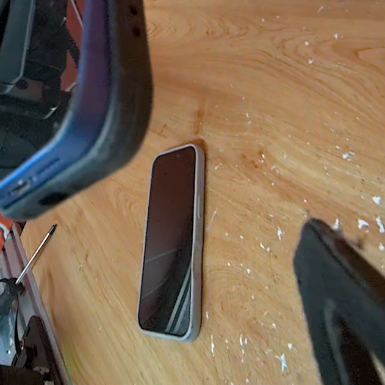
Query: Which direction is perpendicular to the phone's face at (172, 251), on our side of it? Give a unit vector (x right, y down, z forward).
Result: [-0.73, -0.24, -0.65]
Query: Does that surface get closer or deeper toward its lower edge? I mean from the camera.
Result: Closer
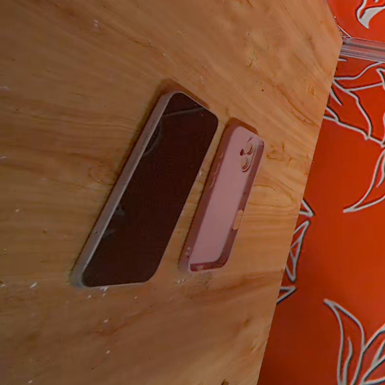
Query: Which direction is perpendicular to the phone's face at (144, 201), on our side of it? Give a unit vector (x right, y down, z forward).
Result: [0.81, 0.20, -0.55]
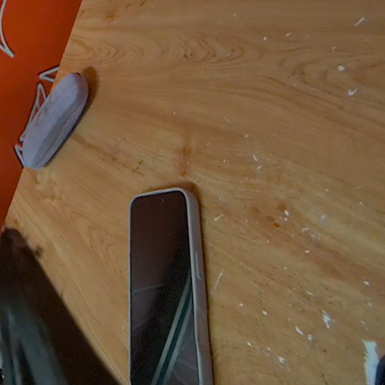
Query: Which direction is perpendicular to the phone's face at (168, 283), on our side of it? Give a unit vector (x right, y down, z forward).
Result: [-0.70, -0.23, -0.68]
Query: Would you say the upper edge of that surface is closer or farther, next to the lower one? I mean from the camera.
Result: Farther
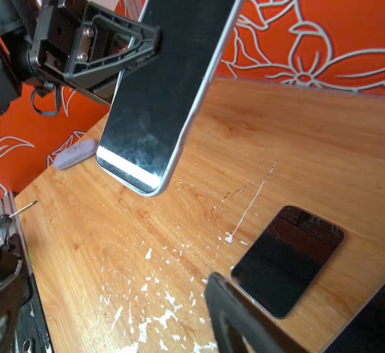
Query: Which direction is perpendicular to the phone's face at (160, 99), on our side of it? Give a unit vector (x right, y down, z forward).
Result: [-0.28, -0.05, -0.96]
